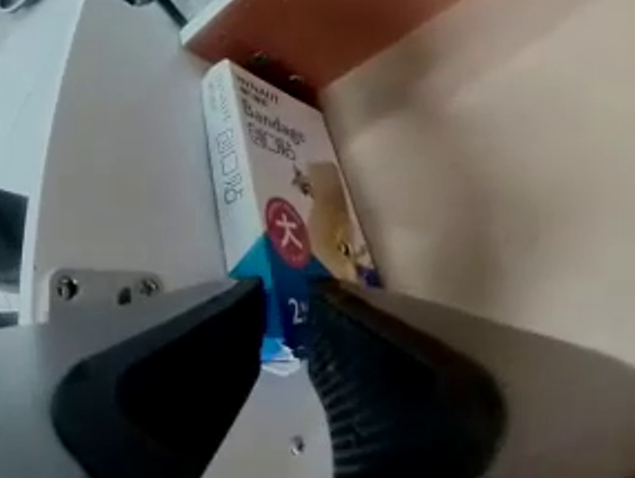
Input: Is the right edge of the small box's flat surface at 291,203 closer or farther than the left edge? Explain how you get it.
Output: Normal (right, down, forward): [0.75, -0.29, -0.59]
Result: farther
